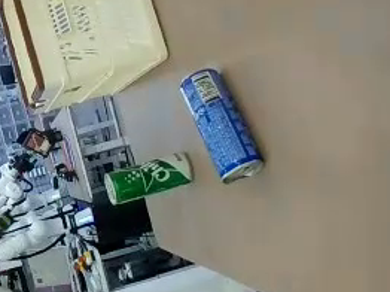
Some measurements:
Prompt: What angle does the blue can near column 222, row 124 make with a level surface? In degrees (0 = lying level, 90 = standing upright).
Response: 1°

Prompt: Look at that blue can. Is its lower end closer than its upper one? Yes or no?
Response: yes

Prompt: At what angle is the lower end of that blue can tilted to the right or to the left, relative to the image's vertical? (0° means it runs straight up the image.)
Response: right by 25°

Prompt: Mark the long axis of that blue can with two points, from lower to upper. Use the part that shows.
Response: column 246, row 177 and column 196, row 71

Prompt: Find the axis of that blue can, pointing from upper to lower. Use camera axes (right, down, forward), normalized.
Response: (0.37, 0.85, -0.37)

